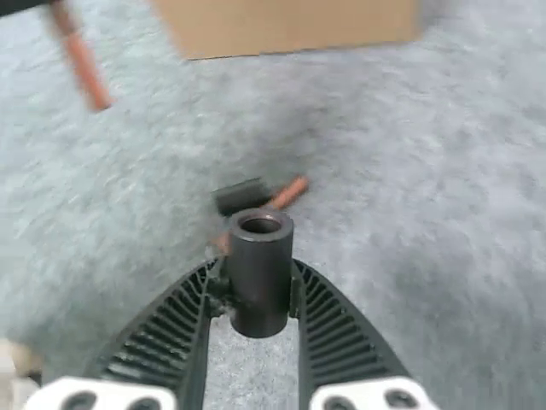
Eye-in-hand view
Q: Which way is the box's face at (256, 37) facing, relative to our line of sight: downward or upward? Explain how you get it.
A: Normal (right, down, forward): (-0.08, 0.90, -0.42)
Result: Down.
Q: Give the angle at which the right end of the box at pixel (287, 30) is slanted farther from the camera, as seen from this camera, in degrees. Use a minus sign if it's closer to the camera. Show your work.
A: Ends: right (419, 25); left (157, 35)
Axis, left to right (right, down, forward): (0.99, 0.01, -0.13)
Result: -6
